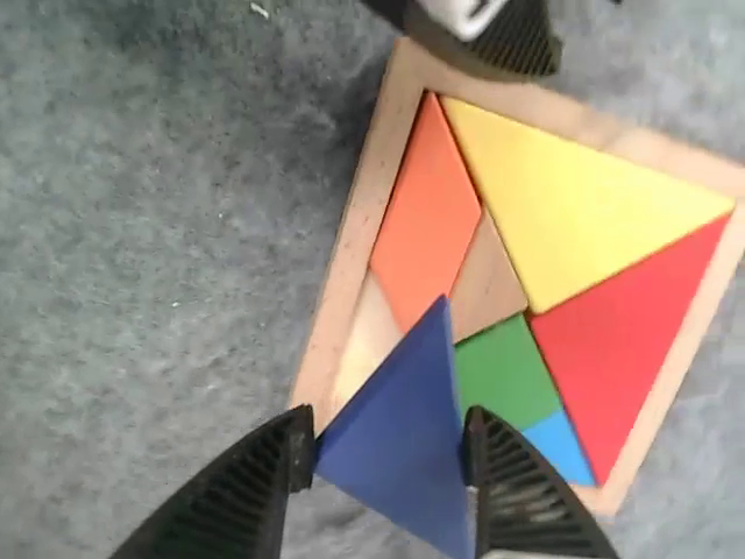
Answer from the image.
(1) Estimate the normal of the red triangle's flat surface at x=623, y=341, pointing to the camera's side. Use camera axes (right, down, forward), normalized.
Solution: (0.07, 0.42, -0.90)
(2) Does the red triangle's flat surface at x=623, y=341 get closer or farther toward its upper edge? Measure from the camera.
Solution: closer
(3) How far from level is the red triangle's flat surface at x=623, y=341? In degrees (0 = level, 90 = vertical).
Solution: 3°
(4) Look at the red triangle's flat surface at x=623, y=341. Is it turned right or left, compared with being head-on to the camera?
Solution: right
